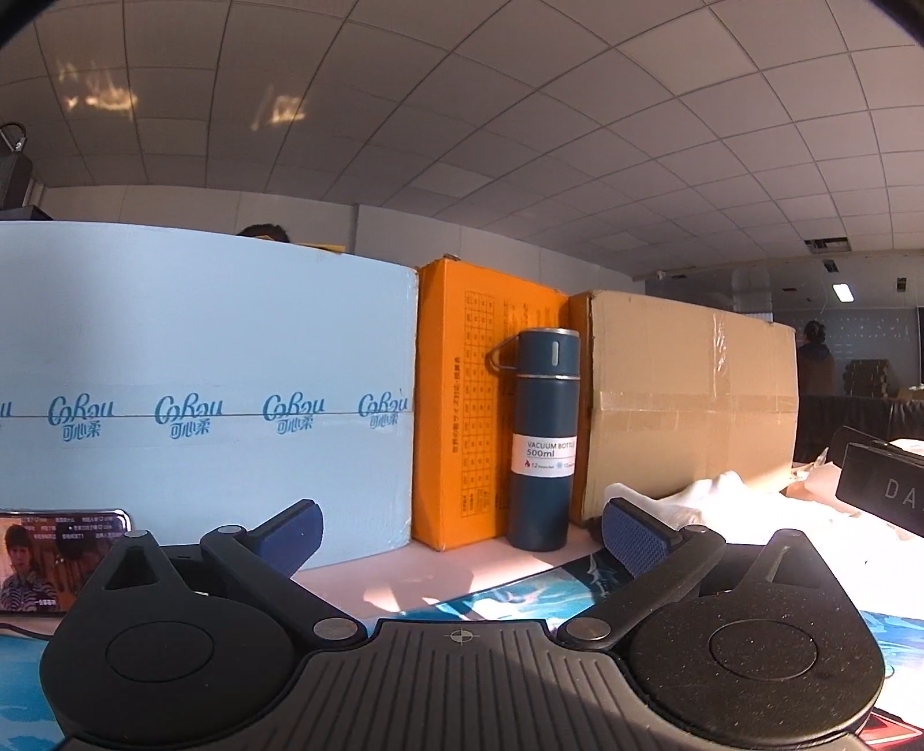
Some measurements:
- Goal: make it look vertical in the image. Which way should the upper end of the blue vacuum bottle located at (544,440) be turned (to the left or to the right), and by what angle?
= turn it left by 4 degrees
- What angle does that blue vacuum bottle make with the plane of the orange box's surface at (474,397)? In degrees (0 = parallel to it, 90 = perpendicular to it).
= 2 degrees
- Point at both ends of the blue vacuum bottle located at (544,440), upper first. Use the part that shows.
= (549,328) and (535,551)
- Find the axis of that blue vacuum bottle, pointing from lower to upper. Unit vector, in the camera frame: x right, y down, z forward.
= x=0.05, y=-1.00, z=0.02
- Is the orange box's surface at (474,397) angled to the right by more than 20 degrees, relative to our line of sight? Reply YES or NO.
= YES
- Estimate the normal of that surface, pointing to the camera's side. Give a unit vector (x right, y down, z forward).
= x=0.63, y=-0.02, z=-0.78
